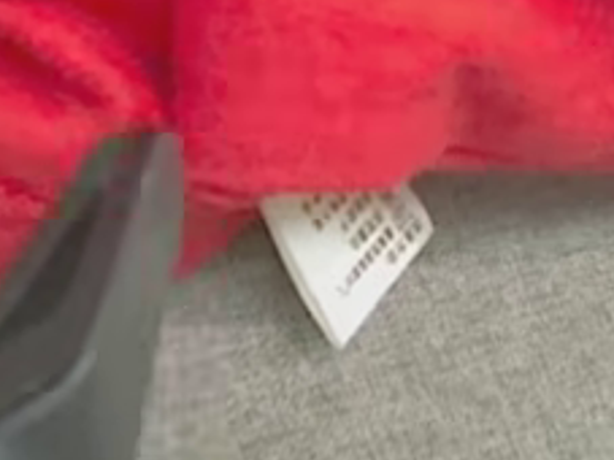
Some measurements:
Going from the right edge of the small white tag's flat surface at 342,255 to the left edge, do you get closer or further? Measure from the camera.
Closer.
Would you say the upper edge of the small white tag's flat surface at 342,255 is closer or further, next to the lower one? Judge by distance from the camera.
Further.
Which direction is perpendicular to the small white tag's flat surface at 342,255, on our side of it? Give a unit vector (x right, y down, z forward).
x=0.70, y=-0.22, z=-0.68
